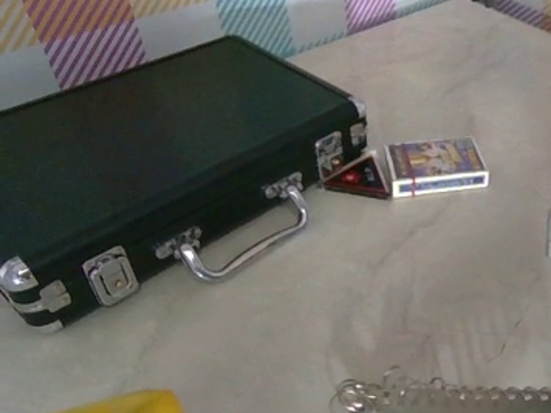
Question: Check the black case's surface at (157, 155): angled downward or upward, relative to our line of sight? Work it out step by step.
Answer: Normal (right, down, forward): [-0.14, -0.76, -0.64]
Result: up

